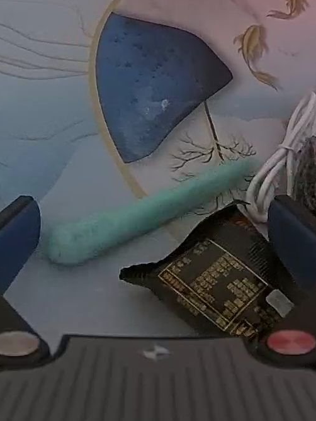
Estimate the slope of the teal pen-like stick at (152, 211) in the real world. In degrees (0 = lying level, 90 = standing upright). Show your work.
Ends: right (256, 162); left (47, 255)
Axis, left to right (right, down, forward): (0.81, -0.37, 0.46)
Up: (0.25, -0.44, -0.86)
Result: 2°.
